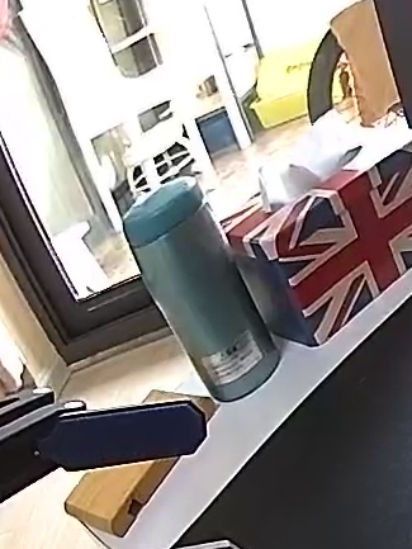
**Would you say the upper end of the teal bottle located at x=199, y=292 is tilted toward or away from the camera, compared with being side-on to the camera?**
Toward

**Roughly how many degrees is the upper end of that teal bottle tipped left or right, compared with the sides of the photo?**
Left by 26°

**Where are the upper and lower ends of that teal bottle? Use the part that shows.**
x=152, y=191 and x=252, y=392

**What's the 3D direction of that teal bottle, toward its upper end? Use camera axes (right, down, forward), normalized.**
x=-0.46, y=-0.83, z=-0.32

